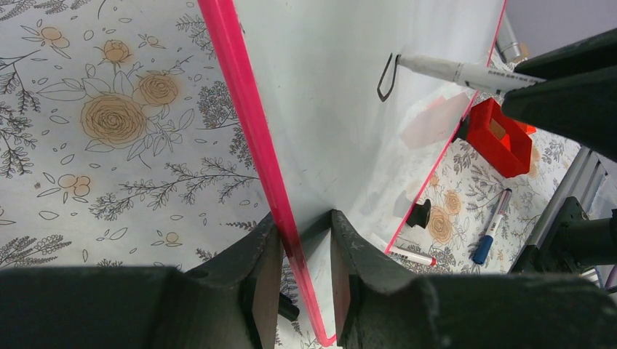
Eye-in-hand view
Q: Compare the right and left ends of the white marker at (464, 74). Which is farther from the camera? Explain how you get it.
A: Ends: right (540, 90); left (398, 59)
Axis, left to right (right, down, forward): (0.80, 0.37, -0.48)
Result: left
